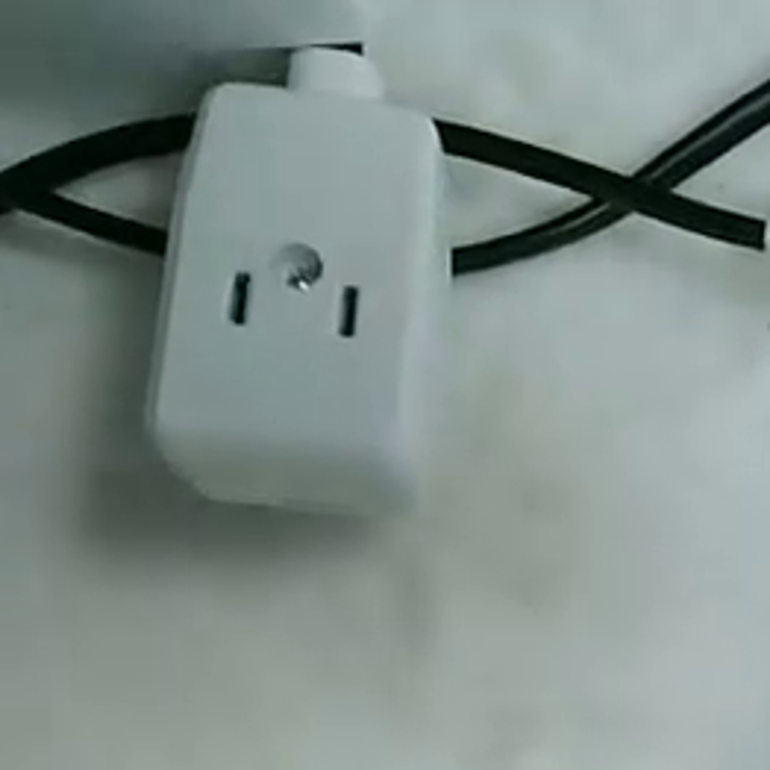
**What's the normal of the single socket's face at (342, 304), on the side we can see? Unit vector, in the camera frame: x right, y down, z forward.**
(-0.14, -0.38, -0.91)

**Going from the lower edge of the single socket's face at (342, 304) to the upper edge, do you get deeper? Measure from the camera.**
Yes.

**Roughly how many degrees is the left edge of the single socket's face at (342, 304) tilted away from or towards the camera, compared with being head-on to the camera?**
Away by 10 degrees.

